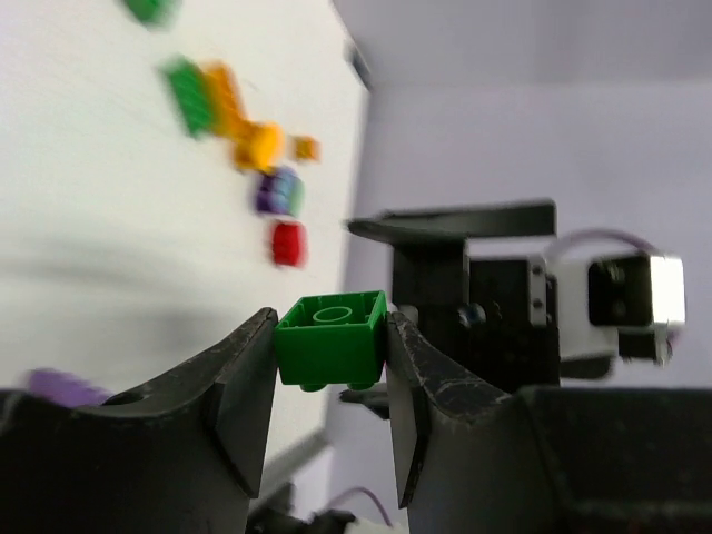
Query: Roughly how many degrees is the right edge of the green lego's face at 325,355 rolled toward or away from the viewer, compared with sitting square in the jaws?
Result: Toward the viewer by 5 degrees
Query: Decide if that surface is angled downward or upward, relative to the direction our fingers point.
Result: Upward
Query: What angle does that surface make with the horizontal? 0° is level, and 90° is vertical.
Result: 76 degrees
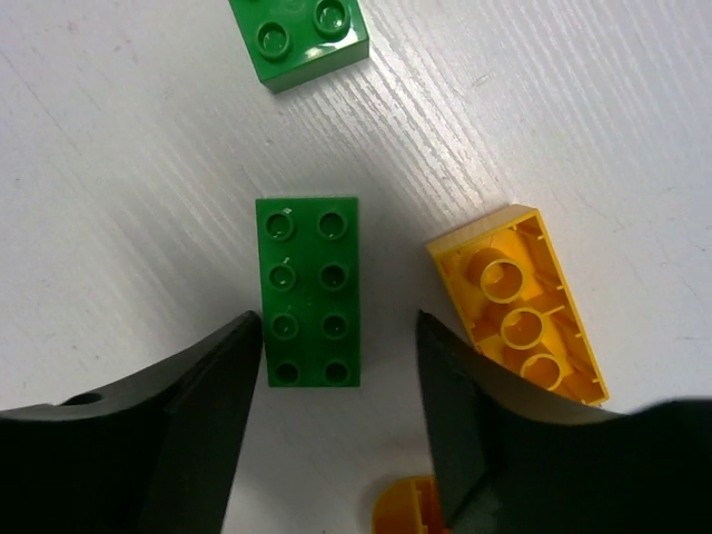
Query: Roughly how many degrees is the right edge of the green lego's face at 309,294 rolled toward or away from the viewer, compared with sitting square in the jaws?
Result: Toward the viewer by 1 degree
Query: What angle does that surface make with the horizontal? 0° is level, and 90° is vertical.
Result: 2 degrees
